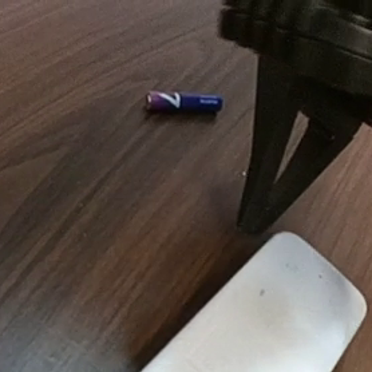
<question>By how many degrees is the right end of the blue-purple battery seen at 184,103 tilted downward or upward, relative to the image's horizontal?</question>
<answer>3° down</answer>
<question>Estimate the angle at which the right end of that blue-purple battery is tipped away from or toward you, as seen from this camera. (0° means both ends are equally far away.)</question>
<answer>24° away</answer>
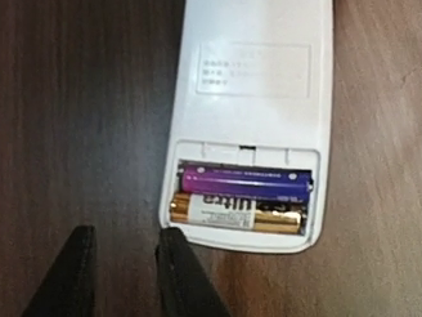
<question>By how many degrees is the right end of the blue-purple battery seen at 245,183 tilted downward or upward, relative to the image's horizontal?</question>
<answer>5° down</answer>
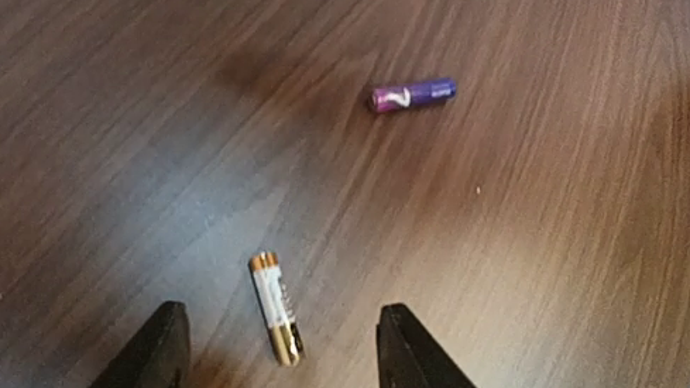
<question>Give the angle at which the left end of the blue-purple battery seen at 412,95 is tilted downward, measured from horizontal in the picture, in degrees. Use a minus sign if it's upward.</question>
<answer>10</answer>
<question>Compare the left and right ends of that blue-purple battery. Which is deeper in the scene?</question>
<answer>Right</answer>
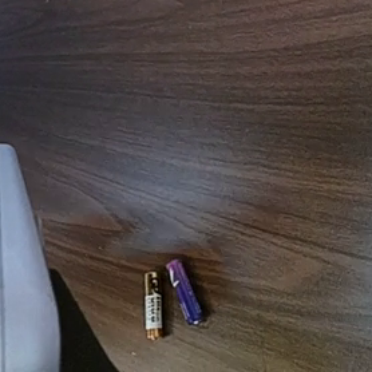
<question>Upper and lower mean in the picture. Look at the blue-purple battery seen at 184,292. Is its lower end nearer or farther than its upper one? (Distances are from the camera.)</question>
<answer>Nearer</answer>
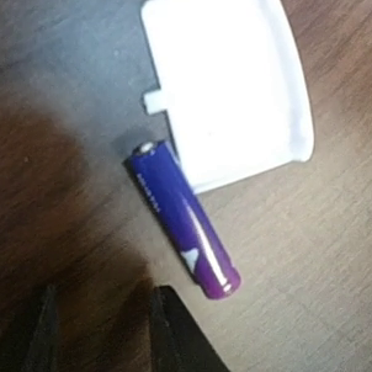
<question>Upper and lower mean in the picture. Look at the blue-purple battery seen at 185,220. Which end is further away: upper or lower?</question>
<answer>Lower</answer>
